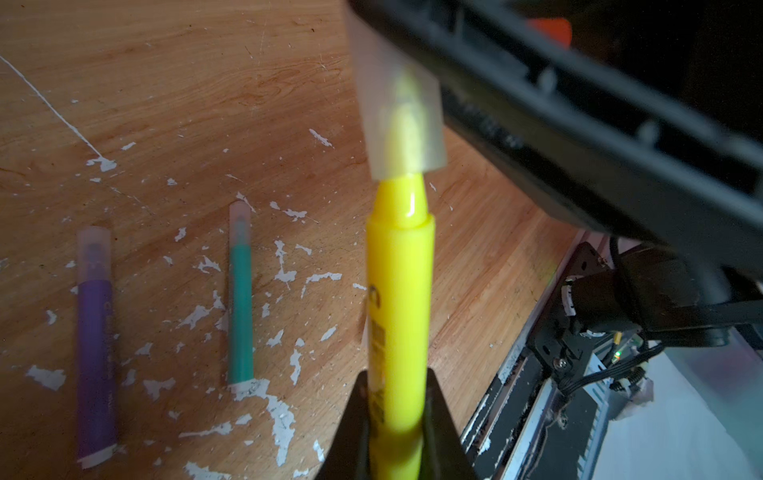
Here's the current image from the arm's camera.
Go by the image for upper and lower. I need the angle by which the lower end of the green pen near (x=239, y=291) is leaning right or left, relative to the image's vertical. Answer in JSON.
{"direction": "none", "degrees": 0}
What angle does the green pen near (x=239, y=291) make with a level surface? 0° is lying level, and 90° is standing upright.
0 degrees
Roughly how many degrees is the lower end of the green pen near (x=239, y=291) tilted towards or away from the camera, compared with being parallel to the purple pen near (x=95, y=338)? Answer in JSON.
{"direction": "none", "degrees": 0}
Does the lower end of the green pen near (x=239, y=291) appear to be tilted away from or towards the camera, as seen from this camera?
towards
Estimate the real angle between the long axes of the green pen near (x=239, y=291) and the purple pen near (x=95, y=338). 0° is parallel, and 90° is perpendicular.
8 degrees
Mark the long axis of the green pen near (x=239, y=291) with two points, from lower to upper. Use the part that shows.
(x=240, y=391) and (x=239, y=201)
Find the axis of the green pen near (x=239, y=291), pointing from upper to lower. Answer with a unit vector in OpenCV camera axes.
(0.18, 0.93, -0.31)
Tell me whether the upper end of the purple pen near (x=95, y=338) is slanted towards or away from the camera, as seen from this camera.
away
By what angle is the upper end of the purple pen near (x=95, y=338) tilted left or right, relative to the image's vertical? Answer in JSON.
{"direction": "left", "degrees": 1}
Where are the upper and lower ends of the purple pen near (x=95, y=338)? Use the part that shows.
(x=93, y=226) and (x=97, y=464)
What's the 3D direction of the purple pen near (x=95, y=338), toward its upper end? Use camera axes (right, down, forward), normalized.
(-0.31, -0.92, 0.25)
